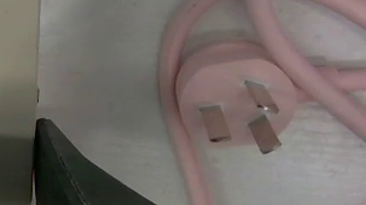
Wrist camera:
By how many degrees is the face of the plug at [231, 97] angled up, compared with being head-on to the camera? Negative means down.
-21
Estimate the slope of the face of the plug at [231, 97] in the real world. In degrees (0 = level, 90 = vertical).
9°.
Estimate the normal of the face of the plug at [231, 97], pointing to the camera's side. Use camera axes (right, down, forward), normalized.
x=0.05, y=0.37, z=-0.93
